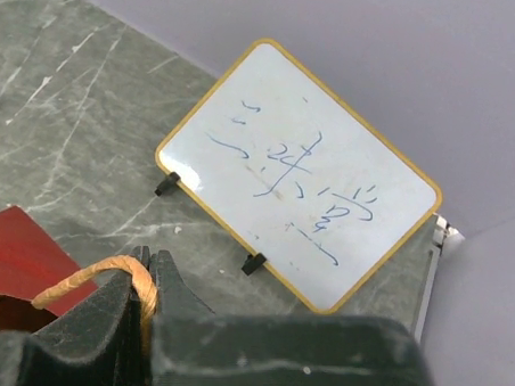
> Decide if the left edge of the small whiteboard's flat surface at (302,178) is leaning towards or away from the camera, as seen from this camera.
Towards the camera.
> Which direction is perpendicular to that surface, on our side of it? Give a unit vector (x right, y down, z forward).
[0.09, -0.01, -1.00]
